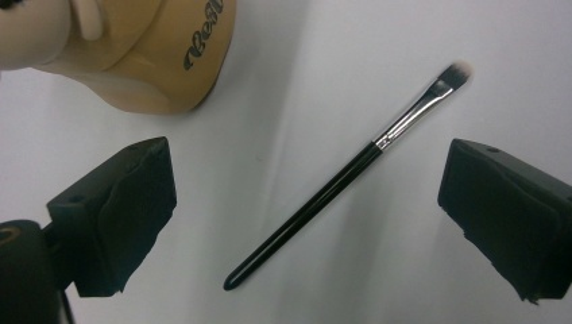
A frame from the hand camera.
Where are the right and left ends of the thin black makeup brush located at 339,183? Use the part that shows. 464,67 and 224,288
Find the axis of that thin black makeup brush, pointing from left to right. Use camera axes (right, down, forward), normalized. (0.71, -0.69, -0.14)
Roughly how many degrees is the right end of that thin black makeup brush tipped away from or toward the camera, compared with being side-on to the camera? 4 degrees toward the camera
